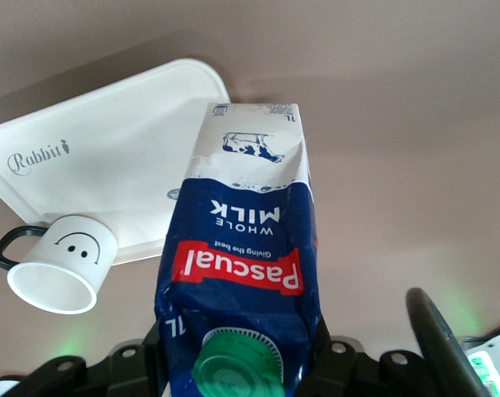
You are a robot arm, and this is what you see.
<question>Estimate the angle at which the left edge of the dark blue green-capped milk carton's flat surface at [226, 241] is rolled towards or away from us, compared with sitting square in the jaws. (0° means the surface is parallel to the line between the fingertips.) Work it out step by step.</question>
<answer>Normal (right, down, forward): [0.09, -0.77, -0.63]
Line between the fingertips: [1.00, -0.01, -0.03]
Result: Towards by 7 degrees</answer>
